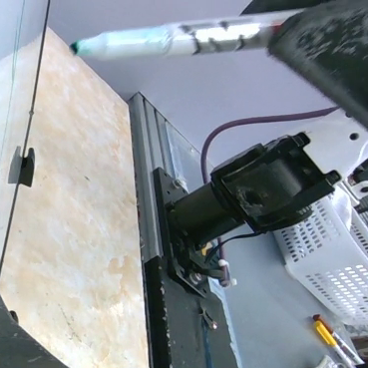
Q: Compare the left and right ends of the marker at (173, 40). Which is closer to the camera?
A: Left.
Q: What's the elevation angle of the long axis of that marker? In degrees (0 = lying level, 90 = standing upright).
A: 38°.
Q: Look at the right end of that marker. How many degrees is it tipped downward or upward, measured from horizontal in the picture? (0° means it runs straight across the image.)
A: Up by 6°.
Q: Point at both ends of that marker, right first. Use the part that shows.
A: (298, 27) and (70, 50)
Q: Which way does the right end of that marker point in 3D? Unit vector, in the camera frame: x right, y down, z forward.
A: [0.87, -0.09, 0.49]
